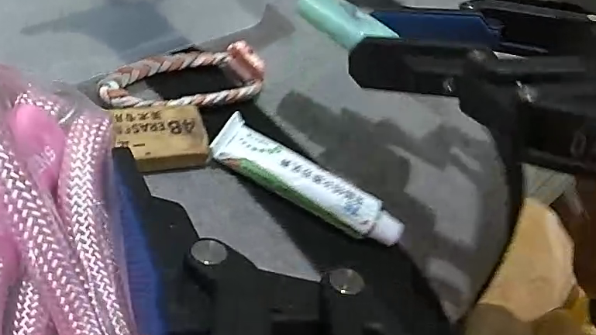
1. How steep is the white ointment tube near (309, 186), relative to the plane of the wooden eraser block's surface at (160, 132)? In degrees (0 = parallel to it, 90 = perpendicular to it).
3 degrees.
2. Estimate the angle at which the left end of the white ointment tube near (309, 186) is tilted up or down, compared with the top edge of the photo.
29 degrees up.
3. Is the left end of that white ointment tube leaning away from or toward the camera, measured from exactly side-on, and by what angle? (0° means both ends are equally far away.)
7 degrees toward the camera.
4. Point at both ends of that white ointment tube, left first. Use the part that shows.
(215, 133) and (401, 238)
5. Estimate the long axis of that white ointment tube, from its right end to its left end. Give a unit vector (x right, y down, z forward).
[-0.87, -0.48, -0.07]
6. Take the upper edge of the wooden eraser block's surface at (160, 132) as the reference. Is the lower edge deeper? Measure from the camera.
No.
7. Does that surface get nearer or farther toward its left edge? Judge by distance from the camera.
Nearer.
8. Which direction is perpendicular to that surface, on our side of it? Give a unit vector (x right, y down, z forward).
[0.42, -0.54, -0.73]
